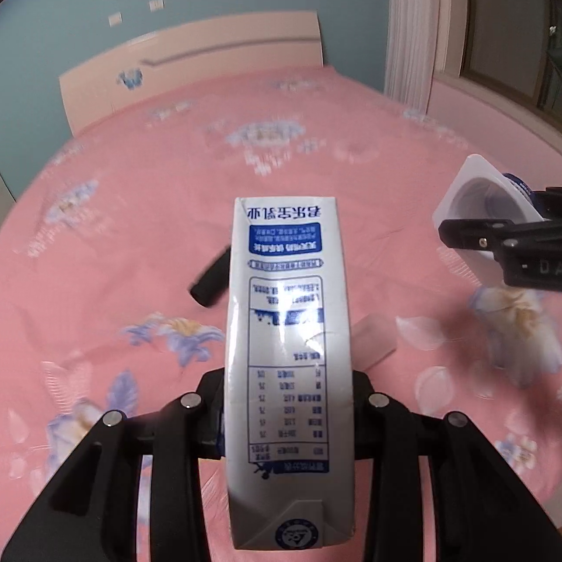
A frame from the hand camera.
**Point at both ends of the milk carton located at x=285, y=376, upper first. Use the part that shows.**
x=284, y=196 and x=285, y=552

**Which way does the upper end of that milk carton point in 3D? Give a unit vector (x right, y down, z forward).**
[0.01, -0.93, 0.37]

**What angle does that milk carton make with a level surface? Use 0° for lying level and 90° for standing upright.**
15 degrees.

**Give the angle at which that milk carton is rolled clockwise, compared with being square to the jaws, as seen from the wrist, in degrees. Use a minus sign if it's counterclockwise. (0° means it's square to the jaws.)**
0

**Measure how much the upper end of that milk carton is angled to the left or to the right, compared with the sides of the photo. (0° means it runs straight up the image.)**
0 degrees.

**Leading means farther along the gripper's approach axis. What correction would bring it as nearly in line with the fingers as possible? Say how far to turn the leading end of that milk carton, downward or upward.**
Turn it downward by 54 degrees.

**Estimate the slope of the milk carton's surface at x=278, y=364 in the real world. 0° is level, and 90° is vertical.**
16 degrees.

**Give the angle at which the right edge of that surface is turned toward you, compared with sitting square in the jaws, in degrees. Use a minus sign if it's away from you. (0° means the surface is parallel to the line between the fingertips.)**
0

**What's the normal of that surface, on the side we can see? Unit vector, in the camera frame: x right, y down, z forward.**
[0.00, -0.36, -0.93]

